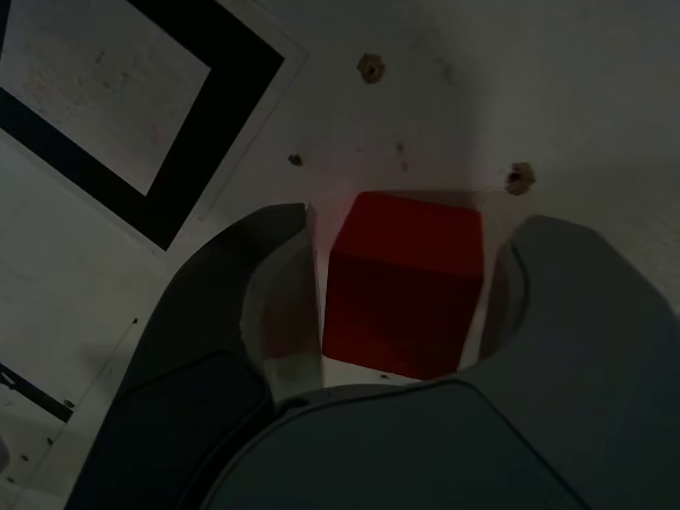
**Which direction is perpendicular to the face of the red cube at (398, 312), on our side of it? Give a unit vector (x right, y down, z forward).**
[-0.23, 0.36, -0.90]

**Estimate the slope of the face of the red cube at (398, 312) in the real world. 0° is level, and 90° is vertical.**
10°

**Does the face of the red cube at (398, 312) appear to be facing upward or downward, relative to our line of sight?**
Downward

